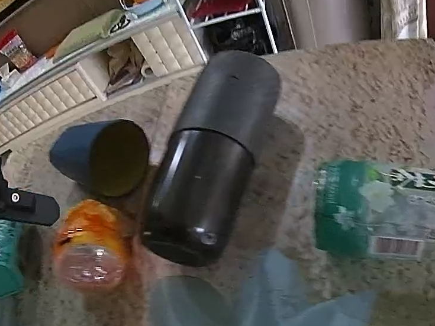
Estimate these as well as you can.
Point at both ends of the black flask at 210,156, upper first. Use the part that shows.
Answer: 252,54 and 175,262
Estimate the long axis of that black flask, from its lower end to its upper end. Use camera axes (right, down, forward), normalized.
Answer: x=0.29, y=-0.86, z=0.42
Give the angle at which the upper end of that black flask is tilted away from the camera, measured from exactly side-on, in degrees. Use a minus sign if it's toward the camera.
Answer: 28
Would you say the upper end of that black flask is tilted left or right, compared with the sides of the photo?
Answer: right
